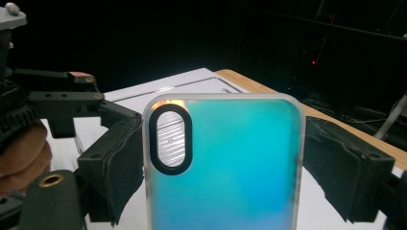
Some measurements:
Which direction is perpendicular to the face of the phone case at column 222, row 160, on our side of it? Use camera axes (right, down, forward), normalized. (0.02, 0.07, -1.00)
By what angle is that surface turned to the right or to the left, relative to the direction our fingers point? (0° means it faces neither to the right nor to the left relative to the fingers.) 0°
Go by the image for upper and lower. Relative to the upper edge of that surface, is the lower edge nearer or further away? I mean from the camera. Further away
